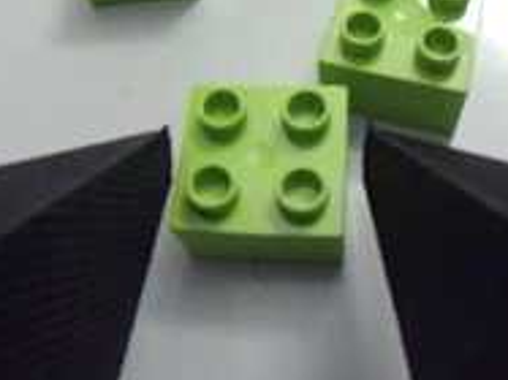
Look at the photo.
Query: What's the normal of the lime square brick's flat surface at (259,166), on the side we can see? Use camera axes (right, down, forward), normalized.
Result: [-0.09, -0.33, -0.94]
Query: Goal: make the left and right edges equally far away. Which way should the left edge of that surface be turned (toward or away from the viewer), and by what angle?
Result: turn it toward the viewer by 5°
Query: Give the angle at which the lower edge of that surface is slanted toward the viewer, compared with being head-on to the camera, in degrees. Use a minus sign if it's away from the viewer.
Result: 21
